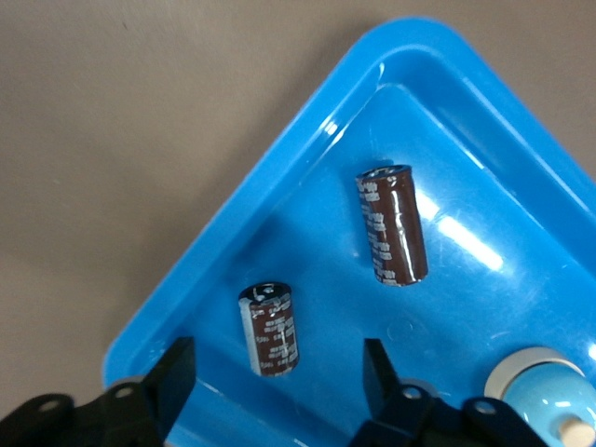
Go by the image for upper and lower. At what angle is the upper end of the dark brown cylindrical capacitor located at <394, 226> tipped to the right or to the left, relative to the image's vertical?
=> 11° left
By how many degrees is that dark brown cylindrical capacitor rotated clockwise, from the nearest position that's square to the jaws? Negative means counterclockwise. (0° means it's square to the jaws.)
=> -15
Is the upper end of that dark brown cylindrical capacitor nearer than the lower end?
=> Yes
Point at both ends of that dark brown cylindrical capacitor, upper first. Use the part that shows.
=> <382, 167> and <405, 285>
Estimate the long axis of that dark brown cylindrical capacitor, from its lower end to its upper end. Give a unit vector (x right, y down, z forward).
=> [-0.27, -0.92, -0.29]
